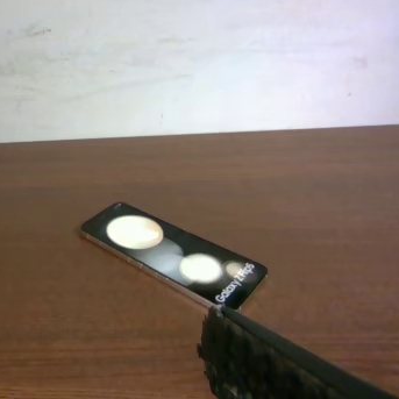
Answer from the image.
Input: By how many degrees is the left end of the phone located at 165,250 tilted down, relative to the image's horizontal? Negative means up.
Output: -27
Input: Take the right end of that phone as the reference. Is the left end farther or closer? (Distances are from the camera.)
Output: farther
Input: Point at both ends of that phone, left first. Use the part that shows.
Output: 88,212 and 256,296
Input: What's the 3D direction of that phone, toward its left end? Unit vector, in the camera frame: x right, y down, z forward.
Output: (-0.87, -0.35, 0.36)
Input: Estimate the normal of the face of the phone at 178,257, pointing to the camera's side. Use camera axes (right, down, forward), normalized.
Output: (0.11, -0.83, -0.54)
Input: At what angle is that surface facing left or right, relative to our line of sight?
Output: right by 9 degrees
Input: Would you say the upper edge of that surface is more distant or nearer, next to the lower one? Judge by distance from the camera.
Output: more distant
